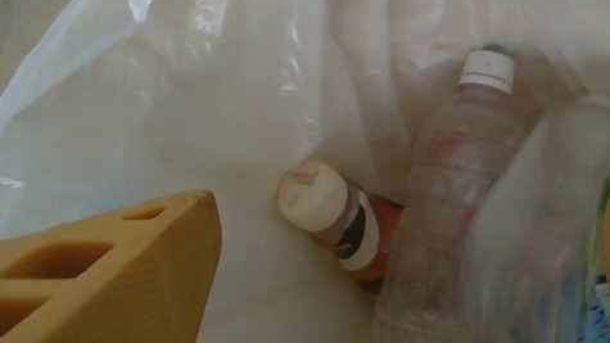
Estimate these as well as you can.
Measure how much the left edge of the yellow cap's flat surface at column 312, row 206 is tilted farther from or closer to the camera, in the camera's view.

Closer by 10°

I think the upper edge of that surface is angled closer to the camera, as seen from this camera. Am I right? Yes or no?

Yes

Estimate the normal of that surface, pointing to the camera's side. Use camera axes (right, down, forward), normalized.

[0.15, 0.29, -0.95]

